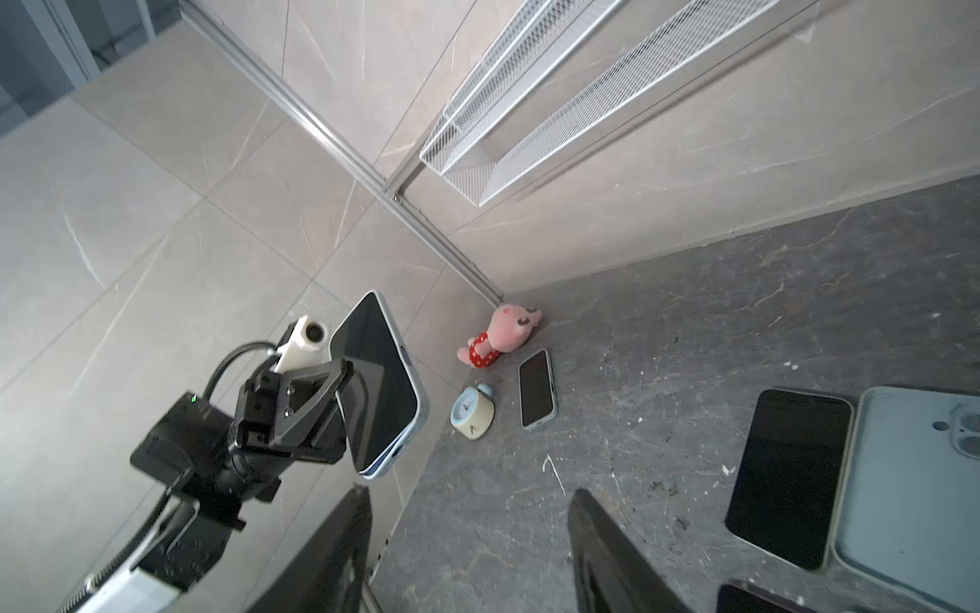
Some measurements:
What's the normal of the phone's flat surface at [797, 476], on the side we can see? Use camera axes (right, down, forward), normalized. x=-0.69, y=-0.58, z=-0.43
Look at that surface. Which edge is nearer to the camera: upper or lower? the lower edge
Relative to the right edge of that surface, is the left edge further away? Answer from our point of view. yes
